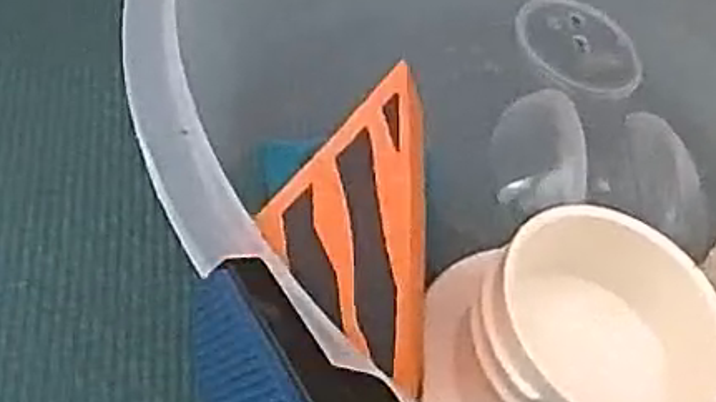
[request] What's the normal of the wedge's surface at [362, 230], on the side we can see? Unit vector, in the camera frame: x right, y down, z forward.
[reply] (-0.08, -0.25, -0.96)
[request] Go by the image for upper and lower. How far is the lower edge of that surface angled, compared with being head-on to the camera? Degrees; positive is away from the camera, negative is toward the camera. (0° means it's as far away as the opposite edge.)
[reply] -13
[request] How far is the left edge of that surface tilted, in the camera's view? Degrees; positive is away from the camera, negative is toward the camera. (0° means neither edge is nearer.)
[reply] 4
